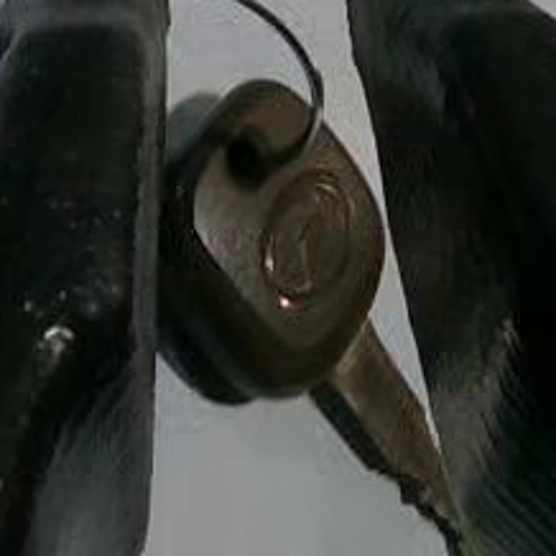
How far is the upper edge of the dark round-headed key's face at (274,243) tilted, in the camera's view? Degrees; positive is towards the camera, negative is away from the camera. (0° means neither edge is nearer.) -5
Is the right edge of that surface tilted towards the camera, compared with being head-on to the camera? no
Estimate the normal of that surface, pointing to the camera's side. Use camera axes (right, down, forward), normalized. (0.63, -0.04, -0.78)
